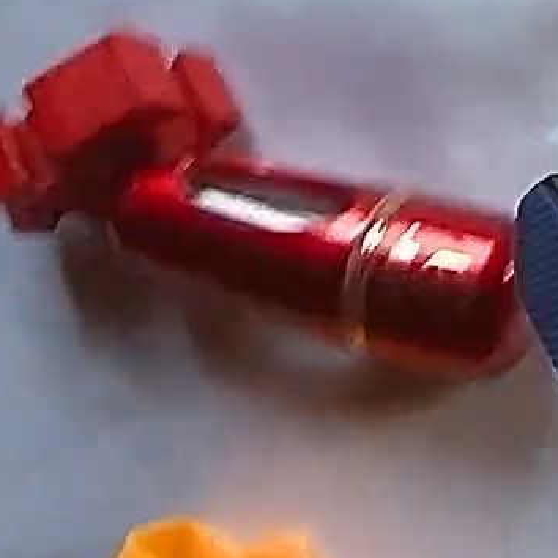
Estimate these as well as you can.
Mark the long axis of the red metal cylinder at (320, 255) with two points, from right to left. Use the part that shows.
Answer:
(534, 311) and (109, 188)
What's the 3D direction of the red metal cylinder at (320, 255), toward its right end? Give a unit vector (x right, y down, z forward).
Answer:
[0.84, 0.28, -0.45]
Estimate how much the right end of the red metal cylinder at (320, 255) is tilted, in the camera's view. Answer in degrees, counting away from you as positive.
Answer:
-27
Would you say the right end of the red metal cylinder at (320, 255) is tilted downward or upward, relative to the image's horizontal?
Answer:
Down.
